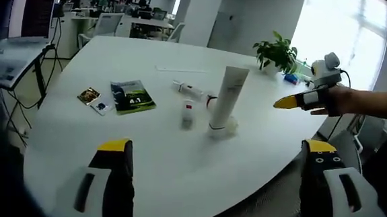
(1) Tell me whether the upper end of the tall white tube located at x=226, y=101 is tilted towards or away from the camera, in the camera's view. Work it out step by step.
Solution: Ends: upper x=239, y=66; lower x=213, y=136
Axis, lower to upper (right, down, forward): (0.19, -0.80, -0.56)
Result: towards the camera
